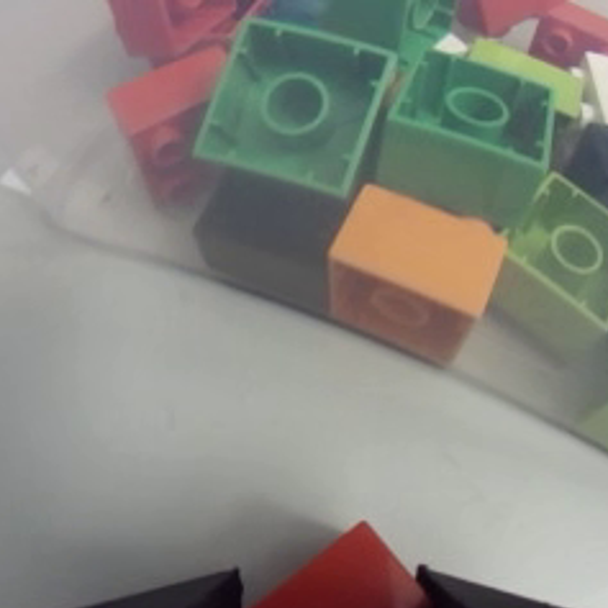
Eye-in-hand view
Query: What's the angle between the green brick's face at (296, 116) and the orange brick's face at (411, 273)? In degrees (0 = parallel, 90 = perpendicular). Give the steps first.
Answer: Normal (right, down, forward): [-0.44, 0.83, -0.35]
Other normal: [-0.45, 0.83, -0.34]
Result: 1 deg
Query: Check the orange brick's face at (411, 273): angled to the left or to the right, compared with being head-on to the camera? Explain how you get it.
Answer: Normal (right, down, forward): [-0.45, 0.83, -0.34]
Result: left
